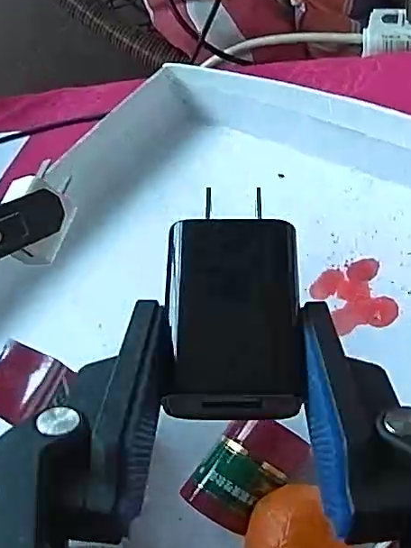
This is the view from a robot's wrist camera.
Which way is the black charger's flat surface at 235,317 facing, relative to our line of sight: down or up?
Up
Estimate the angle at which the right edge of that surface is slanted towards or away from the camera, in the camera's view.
7° away
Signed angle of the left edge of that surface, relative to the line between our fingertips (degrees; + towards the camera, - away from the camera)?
6
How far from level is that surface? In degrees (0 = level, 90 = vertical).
30°
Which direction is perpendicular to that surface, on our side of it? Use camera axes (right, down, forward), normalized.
[0.07, -0.42, -0.91]
